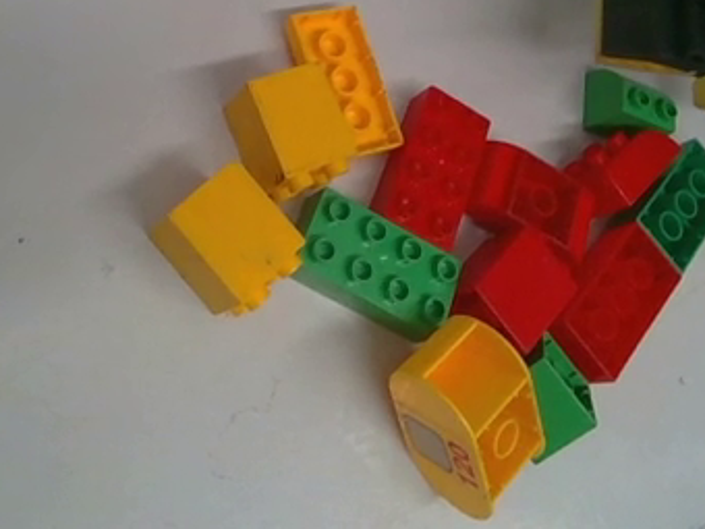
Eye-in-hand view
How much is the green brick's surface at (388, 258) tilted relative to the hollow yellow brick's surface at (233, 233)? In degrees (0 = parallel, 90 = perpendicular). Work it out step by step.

Normal (right, down, forward): (0.40, -0.13, -0.90)
Other normal: (0.39, -0.16, -0.91)
Result: 2 degrees.

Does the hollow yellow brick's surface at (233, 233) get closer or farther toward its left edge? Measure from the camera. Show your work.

Normal (right, down, forward): (0.39, -0.16, -0.91)
Result: Closer.

